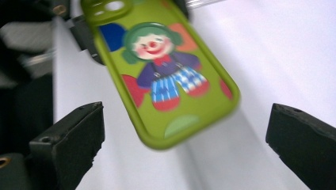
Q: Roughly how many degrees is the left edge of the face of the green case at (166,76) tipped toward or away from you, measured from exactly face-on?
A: 0°
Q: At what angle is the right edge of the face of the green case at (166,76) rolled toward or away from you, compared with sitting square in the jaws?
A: 0°
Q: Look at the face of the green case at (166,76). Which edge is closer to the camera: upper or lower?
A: The lower edge
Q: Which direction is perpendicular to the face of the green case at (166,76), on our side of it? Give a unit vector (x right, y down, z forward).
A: x=0.01, y=-0.41, z=-0.91
